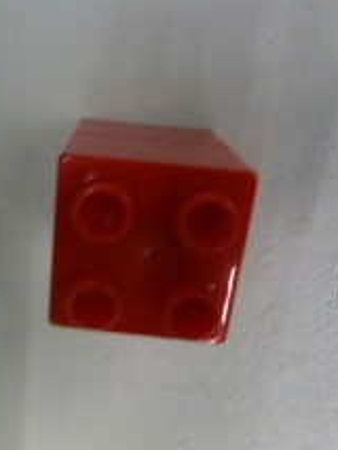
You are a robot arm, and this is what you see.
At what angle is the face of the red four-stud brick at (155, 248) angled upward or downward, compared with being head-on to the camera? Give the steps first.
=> Normal (right, down, forward): [0.12, 0.33, -0.94]
Result: down by 22 deg
